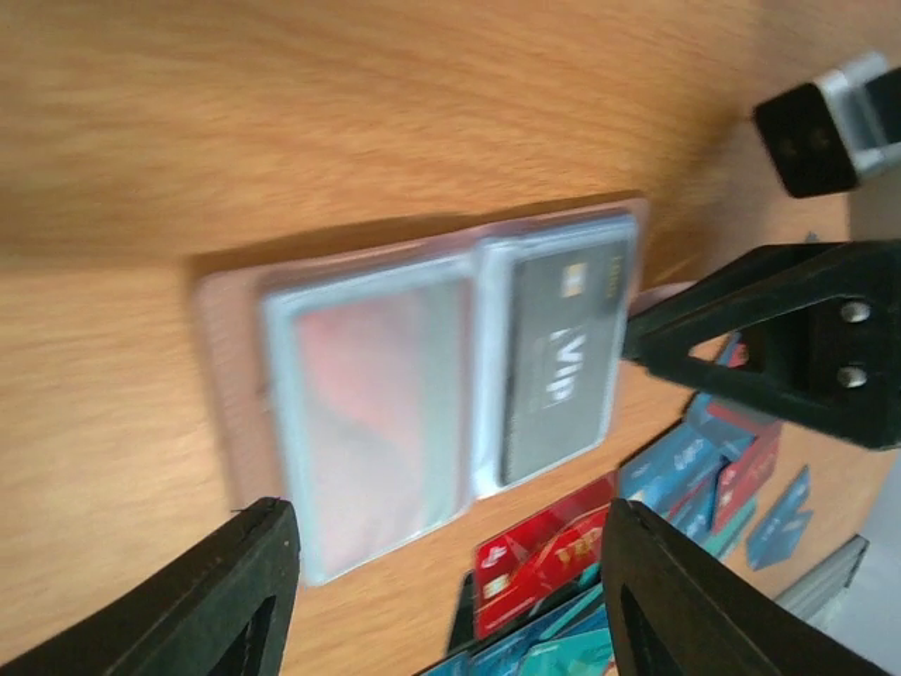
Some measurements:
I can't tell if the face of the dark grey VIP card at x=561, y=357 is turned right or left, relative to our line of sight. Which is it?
right
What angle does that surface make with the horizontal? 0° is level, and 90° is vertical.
1 deg
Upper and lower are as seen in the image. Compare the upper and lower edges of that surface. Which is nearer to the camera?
upper
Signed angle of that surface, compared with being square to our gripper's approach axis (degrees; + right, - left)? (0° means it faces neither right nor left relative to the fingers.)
35
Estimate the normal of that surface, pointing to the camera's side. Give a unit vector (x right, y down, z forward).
x=0.57, y=0.35, z=-0.74
